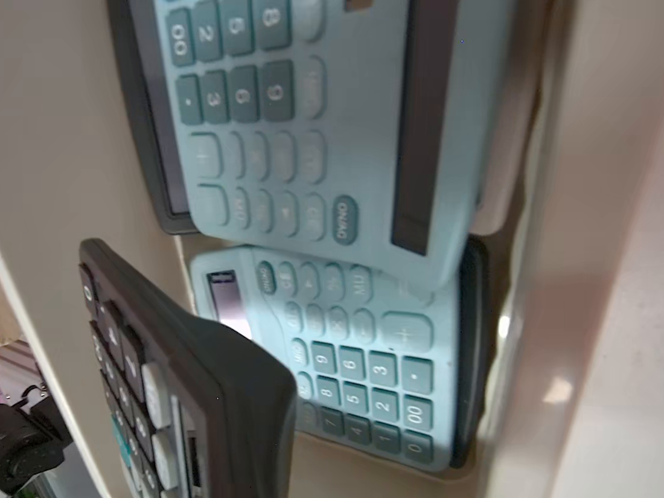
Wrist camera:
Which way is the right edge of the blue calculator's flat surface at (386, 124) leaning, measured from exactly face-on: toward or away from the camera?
Toward
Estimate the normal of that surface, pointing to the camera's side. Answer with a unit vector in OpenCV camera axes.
x=-0.62, y=0.30, z=-0.72
